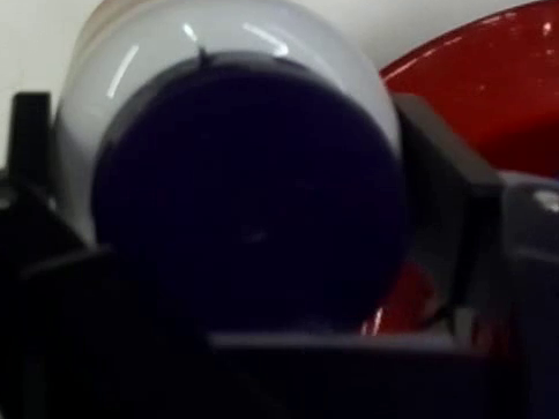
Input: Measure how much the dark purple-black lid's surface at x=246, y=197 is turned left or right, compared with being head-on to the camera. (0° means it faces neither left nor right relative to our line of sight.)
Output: 9 degrees right
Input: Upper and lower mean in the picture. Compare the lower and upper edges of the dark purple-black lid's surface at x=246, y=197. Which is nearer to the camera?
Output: upper
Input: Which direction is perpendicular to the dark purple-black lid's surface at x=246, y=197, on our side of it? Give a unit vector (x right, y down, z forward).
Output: (0.18, 0.29, -0.94)
